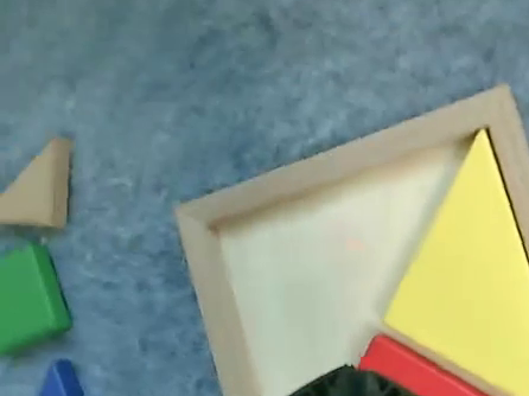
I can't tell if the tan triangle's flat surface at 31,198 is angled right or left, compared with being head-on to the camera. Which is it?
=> Left.
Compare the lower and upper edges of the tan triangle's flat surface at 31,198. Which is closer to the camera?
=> Lower.
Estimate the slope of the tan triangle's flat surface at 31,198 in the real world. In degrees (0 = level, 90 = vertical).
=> 1 degree.
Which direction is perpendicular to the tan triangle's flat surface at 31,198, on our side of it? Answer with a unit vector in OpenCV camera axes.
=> (-0.43, -0.16, -0.89)
